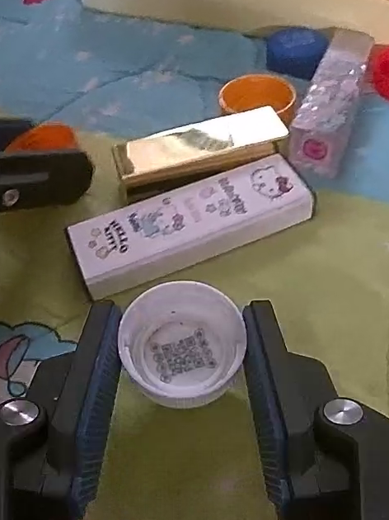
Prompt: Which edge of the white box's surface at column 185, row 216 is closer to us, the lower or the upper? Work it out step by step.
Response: Normal (right, down, forward): x=-0.07, y=-0.58, z=-0.81
Result: the lower edge

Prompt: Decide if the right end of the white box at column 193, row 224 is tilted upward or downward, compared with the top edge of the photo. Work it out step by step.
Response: Ends: right column 307, row 179; left column 78, row 268
Result: upward

